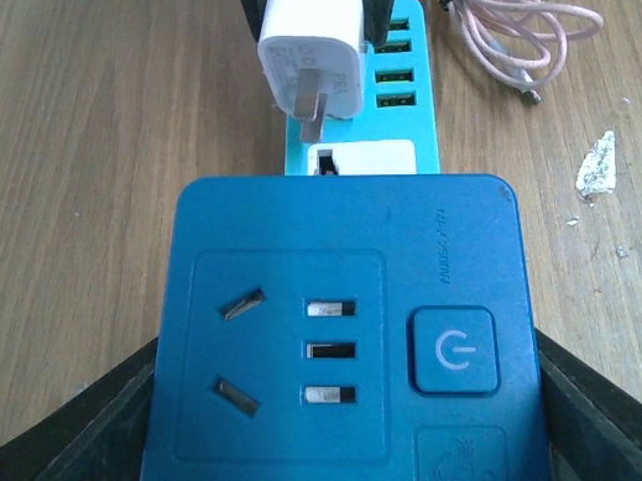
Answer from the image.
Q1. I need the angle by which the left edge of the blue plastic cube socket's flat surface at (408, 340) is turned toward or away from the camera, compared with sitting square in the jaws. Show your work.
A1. Normal (right, down, forward): x=-0.09, y=-0.31, z=-0.95
Line between the fingertips: x=1.00, y=-0.01, z=-0.06
Result: away by 2 degrees

